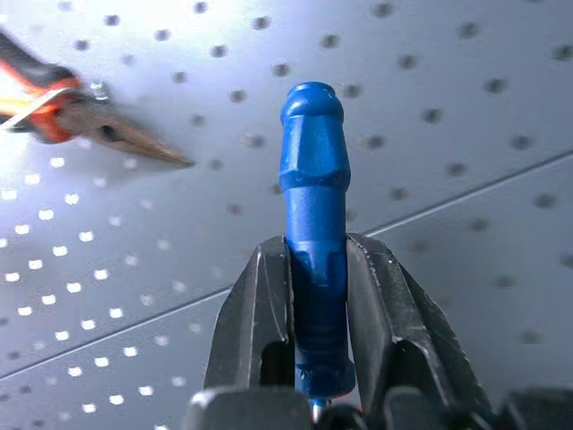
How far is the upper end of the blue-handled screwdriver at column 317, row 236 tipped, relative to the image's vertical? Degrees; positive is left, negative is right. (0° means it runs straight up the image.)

2

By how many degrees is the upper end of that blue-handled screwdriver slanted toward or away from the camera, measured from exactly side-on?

Away by 3 deg

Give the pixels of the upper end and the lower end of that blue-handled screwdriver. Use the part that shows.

column 311, row 82 and column 322, row 397

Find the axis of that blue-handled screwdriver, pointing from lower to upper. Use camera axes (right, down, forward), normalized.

(-0.03, -0.99, 0.11)

